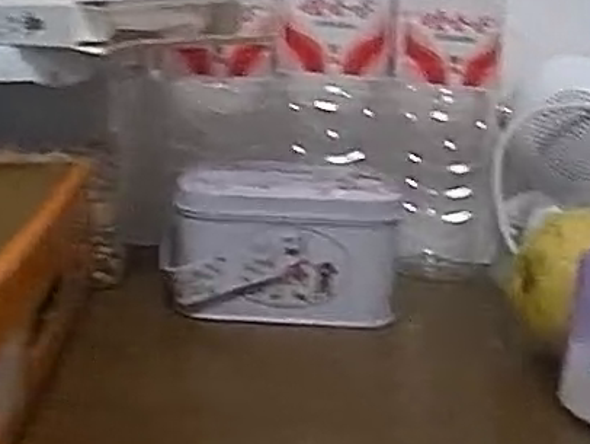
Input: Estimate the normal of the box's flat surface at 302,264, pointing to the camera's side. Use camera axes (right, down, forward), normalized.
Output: x=0.09, y=0.20, z=-0.98
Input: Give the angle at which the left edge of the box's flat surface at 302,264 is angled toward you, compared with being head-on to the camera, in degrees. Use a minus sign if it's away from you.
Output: 6
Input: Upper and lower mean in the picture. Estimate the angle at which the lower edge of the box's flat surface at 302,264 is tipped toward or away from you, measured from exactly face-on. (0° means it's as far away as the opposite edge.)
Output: 14° away from me
